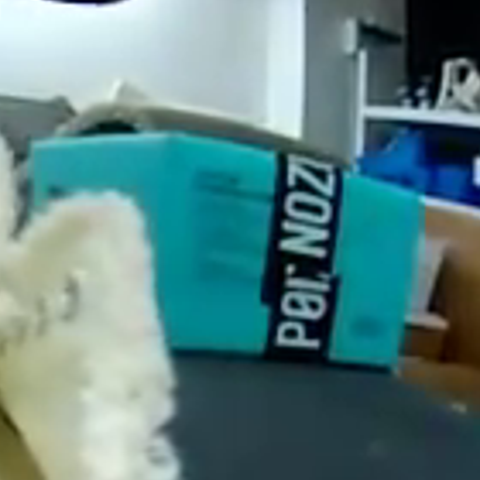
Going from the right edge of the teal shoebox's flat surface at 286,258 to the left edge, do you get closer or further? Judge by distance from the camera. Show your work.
Normal (right, down, forward): x=0.51, y=0.12, z=-0.85
Result: closer
